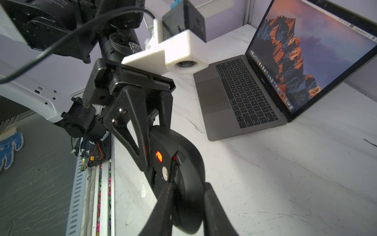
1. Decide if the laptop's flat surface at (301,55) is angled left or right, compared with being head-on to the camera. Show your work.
Normal (right, down, forward): x=-0.98, y=0.01, z=-0.22
Result: Left
